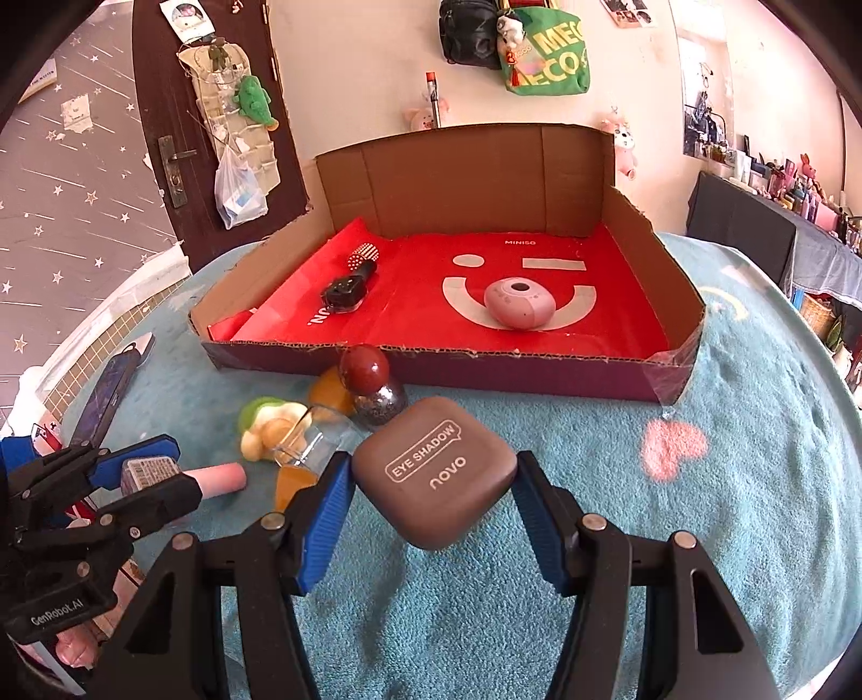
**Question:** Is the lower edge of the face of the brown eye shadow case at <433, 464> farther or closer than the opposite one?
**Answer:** Closer

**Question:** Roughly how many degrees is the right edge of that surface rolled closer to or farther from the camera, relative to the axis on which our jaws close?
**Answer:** Closer by 3°

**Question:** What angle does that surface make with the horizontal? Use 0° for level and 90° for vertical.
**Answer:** 7°

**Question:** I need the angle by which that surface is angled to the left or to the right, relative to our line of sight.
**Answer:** Left by 2°

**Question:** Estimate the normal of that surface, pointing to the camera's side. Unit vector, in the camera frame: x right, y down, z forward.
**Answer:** x=-0.05, y=-0.71, z=-0.70

